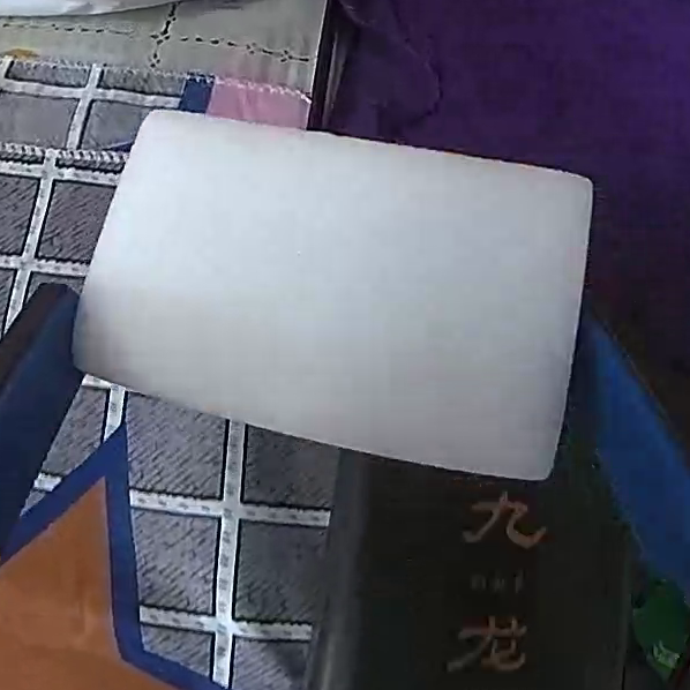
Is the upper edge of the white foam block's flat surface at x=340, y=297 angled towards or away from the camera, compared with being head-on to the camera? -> Away
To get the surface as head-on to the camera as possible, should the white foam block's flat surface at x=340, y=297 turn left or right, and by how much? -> Turn it 5° right
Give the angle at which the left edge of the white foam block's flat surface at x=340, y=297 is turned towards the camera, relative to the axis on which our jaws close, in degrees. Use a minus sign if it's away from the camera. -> -7
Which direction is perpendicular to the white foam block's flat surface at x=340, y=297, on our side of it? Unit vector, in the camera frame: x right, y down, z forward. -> (-0.07, -0.09, -0.99)
